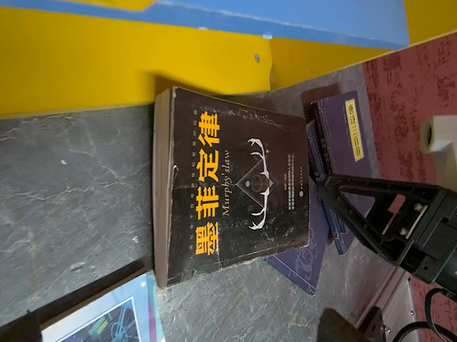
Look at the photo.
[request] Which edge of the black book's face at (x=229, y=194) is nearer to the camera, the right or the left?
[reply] the left edge
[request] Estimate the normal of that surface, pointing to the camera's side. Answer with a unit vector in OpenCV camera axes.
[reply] x=0.73, y=0.01, z=-0.68
